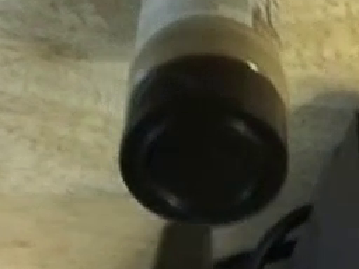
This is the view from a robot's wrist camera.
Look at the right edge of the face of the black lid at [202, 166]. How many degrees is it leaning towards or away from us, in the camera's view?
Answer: 6° towards
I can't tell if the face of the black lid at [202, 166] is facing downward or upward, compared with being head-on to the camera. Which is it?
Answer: down
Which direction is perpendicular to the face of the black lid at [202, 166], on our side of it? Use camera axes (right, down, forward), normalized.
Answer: [-0.11, 0.54, -0.83]
